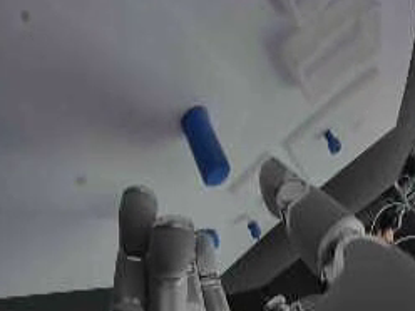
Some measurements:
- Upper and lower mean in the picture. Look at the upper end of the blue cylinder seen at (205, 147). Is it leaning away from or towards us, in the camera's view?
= away
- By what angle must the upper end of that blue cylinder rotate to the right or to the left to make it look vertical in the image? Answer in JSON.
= {"turn": "right", "degrees": 22}
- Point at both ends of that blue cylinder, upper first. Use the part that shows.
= (190, 109) and (221, 185)
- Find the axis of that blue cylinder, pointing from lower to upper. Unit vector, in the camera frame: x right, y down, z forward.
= [-0.37, -0.72, 0.59]
